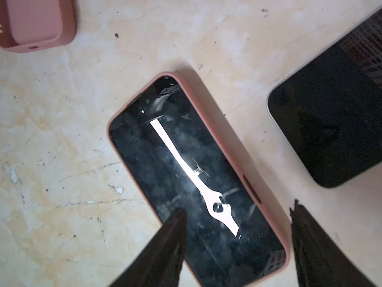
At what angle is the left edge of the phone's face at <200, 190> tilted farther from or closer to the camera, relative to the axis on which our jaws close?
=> 11 deg farther from the camera
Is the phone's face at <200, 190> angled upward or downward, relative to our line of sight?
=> downward
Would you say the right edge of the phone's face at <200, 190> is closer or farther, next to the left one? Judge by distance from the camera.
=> closer
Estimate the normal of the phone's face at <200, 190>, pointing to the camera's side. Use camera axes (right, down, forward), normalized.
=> (-0.42, 0.22, -0.88)
